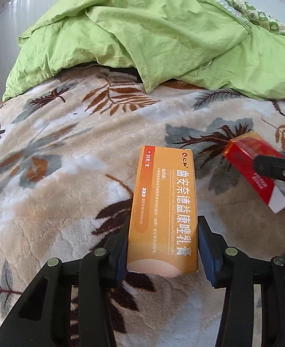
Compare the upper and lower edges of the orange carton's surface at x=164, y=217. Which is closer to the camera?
lower
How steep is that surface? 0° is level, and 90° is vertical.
3°
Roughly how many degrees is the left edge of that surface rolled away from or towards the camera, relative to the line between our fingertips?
towards by 8°
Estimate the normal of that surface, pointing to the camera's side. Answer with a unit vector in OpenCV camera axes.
x=0.04, y=-0.58, z=-0.81
